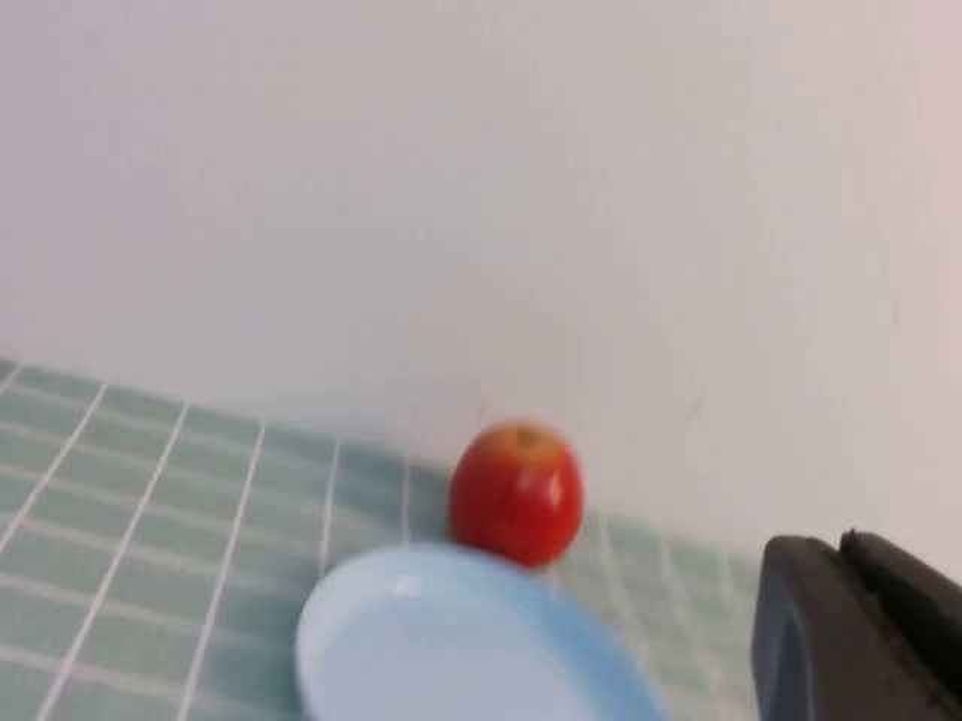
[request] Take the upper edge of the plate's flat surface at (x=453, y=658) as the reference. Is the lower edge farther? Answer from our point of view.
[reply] No
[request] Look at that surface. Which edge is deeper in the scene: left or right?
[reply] Right
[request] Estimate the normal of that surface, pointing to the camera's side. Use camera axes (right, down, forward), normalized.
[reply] (0.38, -0.84, -0.38)
